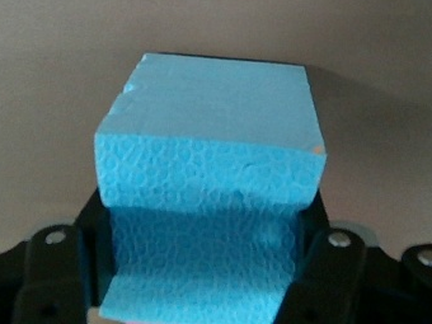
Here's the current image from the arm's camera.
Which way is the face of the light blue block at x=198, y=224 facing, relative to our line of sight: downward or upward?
Down

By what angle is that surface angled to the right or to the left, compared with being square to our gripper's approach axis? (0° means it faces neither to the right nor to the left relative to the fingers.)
1 deg left

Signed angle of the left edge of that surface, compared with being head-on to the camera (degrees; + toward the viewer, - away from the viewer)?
-6

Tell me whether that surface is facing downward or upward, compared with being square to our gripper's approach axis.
Down

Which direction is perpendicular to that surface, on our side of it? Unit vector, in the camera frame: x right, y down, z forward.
(-0.06, 0.52, -0.85)

